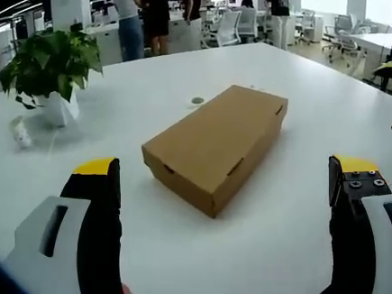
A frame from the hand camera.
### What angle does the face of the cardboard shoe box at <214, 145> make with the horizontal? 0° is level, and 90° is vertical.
0 degrees

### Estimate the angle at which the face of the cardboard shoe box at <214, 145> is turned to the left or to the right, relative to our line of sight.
left by 4 degrees

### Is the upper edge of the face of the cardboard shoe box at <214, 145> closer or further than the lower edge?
further

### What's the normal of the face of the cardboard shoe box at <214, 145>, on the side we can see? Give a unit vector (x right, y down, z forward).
(-0.10, -0.71, -0.69)

